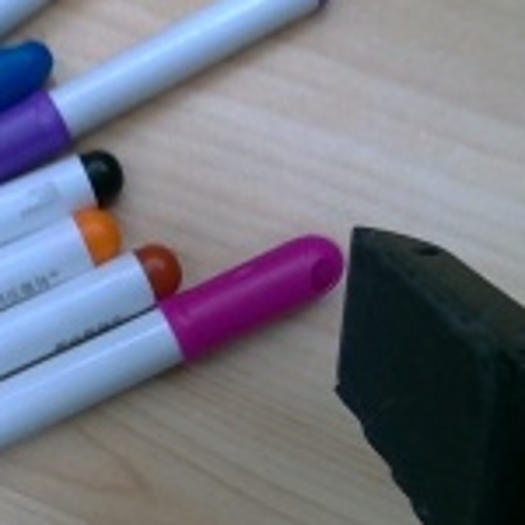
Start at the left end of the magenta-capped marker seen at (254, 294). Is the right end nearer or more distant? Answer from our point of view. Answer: more distant
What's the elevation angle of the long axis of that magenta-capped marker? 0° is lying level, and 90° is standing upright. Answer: 0 deg
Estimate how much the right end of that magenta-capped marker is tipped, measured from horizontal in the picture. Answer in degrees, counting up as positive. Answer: 26
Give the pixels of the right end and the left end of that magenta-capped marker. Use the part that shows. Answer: (341, 252) and (171, 333)
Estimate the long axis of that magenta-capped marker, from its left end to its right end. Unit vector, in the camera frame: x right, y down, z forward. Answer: (0.87, -0.43, 0.24)
